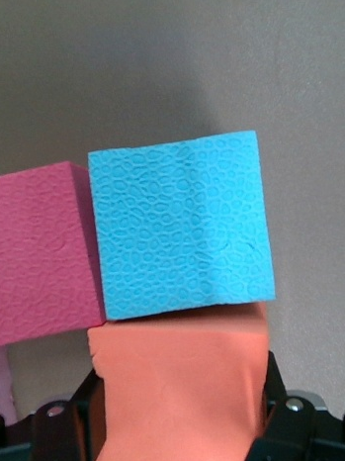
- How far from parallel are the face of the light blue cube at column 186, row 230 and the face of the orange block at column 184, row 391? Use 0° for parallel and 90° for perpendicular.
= 6 degrees
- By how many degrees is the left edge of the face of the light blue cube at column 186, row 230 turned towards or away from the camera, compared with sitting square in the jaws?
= Away from the camera by 3 degrees
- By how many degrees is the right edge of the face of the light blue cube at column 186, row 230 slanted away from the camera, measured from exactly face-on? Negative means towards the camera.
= -6
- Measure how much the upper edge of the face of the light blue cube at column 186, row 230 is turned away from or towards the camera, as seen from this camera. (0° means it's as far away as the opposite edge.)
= Away from the camera by 4 degrees
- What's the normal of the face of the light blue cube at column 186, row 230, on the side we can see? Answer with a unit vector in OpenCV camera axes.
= [-0.14, -0.07, -0.99]
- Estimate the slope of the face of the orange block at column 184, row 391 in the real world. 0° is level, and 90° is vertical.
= 5 degrees
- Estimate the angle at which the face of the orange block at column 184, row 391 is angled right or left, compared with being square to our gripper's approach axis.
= Left by 6 degrees
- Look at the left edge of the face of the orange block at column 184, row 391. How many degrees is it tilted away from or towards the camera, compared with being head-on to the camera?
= Away from the camera by 10 degrees
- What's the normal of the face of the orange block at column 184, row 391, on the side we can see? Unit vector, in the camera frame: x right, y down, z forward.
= [-0.20, 0.02, -0.98]
